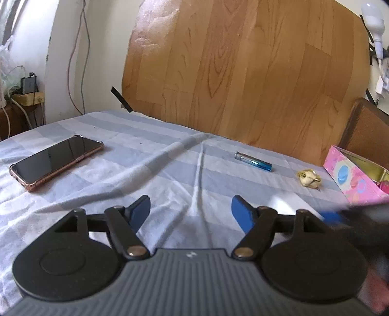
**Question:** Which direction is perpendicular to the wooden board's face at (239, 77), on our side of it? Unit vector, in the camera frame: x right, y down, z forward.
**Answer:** (-0.19, 0.43, -0.88)

